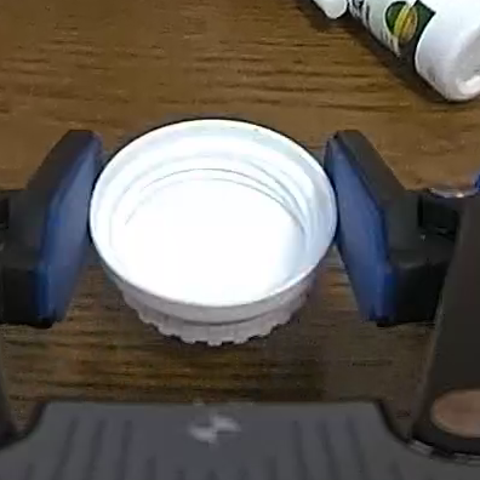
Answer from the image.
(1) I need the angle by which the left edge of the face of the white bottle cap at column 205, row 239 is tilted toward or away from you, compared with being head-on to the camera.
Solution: 0 degrees
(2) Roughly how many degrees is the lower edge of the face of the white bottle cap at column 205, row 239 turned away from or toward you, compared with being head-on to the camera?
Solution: 35 degrees toward me
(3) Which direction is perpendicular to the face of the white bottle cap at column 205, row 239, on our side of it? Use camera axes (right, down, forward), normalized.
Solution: [0.03, -0.57, -0.82]
